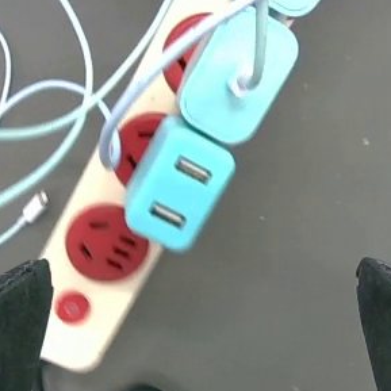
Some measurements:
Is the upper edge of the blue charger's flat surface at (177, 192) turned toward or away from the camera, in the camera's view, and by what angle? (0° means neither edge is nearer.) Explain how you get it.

Normal (right, down, forward): x=-0.06, y=0.32, z=-0.94
Result: 19 degrees toward.

